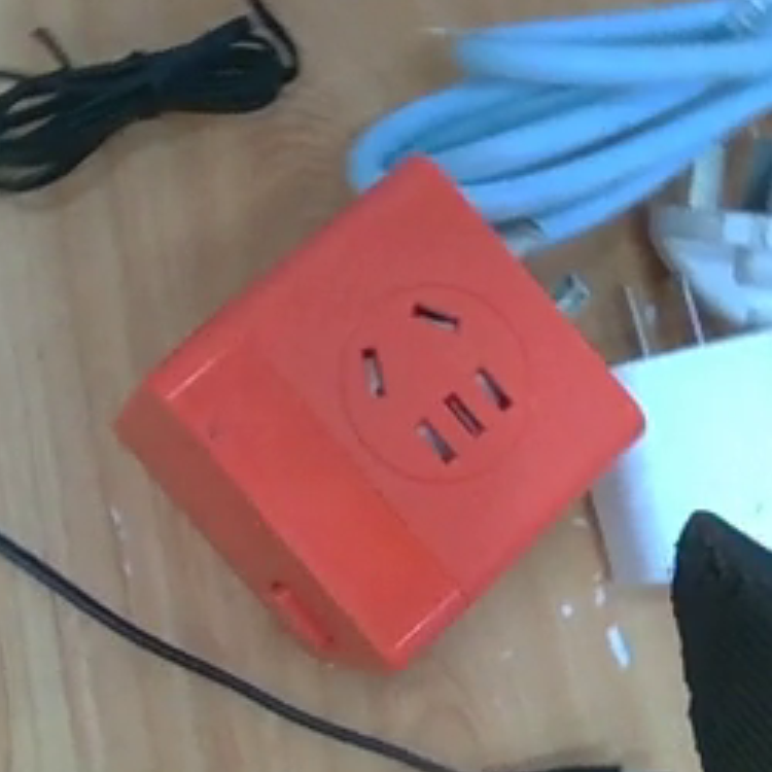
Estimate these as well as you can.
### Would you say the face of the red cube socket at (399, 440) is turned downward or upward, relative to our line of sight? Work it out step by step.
Normal (right, down, forward): (0.22, -0.18, -0.96)
Result: up

